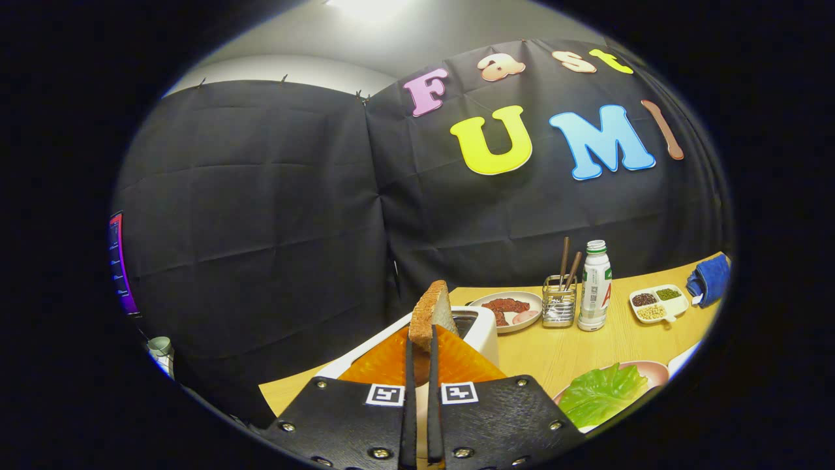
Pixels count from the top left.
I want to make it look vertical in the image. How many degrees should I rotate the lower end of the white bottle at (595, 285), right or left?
Turn it right by 7 degrees.
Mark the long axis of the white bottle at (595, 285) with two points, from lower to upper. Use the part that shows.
(587, 330) and (597, 240)
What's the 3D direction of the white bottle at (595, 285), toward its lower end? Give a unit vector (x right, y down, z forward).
(0.11, 0.99, 0.03)
